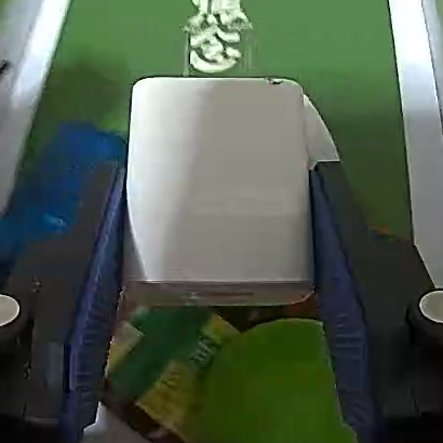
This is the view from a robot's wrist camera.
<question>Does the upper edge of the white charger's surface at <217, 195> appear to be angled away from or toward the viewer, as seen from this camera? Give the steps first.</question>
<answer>Normal (right, down, forward): [-0.02, -0.25, -0.97]
Result: away</answer>
